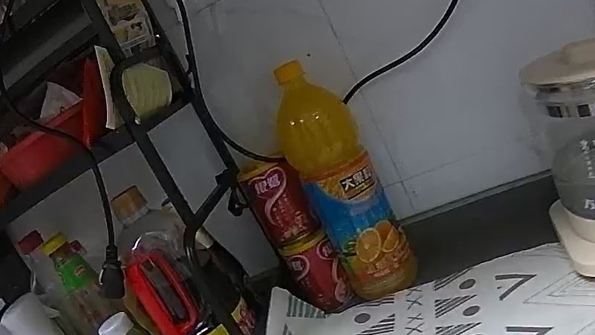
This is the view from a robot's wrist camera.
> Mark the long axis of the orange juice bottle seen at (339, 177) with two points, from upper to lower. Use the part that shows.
(288, 62) and (390, 294)
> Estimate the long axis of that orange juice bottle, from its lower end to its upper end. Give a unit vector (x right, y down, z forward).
[-0.41, -0.90, -0.15]
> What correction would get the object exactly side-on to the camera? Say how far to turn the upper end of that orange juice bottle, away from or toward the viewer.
turn it 12 deg away from the viewer
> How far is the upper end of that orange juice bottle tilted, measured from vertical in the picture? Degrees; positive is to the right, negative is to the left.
-24
